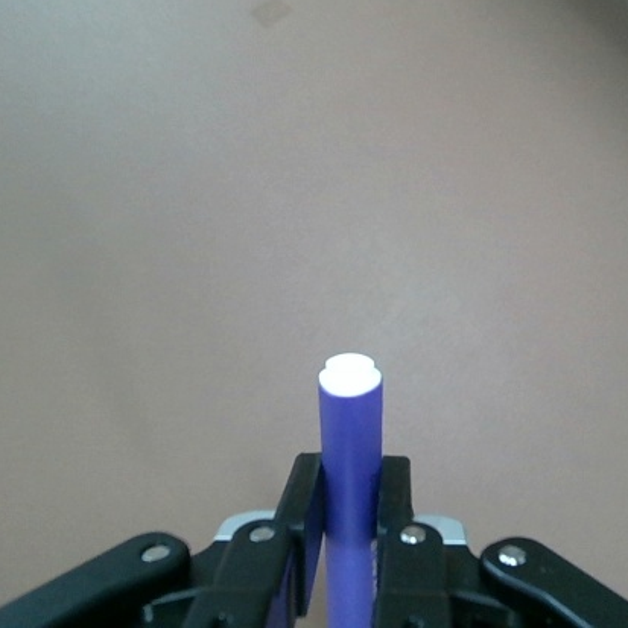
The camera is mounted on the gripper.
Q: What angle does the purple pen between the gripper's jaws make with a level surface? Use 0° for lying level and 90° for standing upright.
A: 37 degrees
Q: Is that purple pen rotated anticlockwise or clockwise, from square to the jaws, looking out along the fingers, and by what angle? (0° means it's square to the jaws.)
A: Clockwise by 3 degrees
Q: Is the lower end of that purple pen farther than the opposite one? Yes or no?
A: Yes
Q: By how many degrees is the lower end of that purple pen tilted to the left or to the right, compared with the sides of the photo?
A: 0 degrees
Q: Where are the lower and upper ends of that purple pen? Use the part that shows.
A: (349, 627) and (352, 353)
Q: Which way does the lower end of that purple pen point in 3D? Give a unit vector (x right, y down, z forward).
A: (0.01, 0.93, 0.37)
